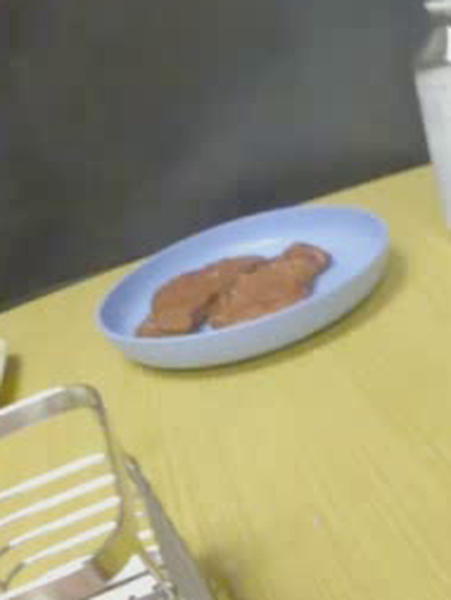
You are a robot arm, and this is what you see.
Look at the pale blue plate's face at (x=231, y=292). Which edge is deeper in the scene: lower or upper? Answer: upper
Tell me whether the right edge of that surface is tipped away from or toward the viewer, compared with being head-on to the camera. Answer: toward
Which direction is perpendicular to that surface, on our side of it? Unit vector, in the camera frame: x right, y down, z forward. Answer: (-0.34, -0.86, -0.39)
